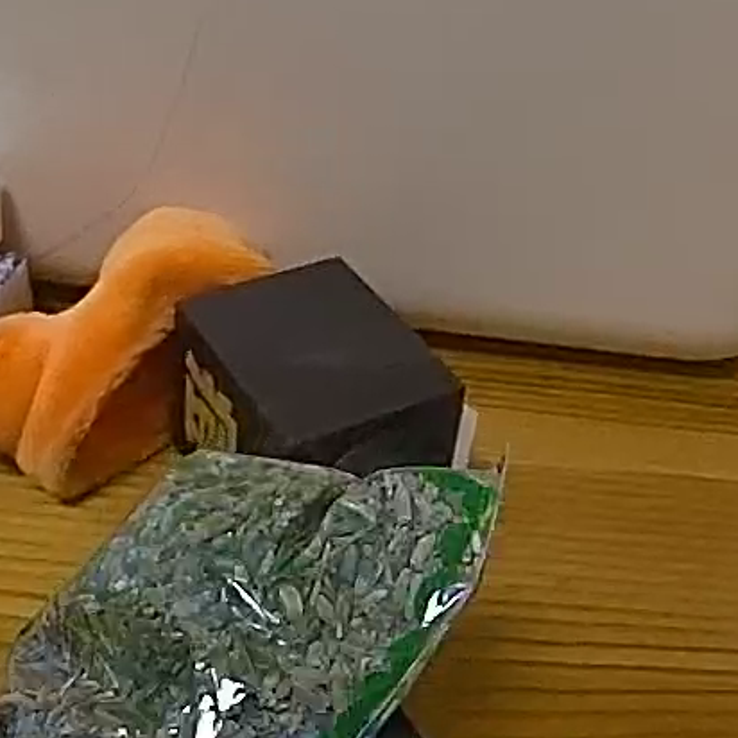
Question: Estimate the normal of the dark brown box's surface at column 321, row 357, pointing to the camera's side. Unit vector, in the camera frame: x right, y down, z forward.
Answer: x=0.11, y=-0.77, z=-0.63

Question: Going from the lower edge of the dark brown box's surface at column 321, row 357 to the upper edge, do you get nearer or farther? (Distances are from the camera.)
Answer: Farther

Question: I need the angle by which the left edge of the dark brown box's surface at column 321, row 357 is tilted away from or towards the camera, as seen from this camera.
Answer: Towards by 8°

